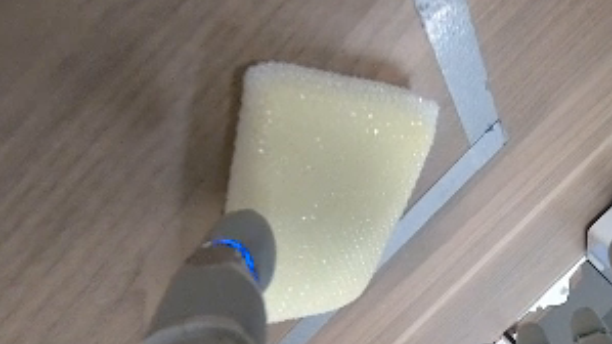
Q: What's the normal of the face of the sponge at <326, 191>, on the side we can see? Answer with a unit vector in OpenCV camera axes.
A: (0.36, 0.55, -0.75)
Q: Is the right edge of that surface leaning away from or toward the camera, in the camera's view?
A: Away from the camera.
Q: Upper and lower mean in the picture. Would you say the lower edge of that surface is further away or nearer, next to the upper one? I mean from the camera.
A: Further away.
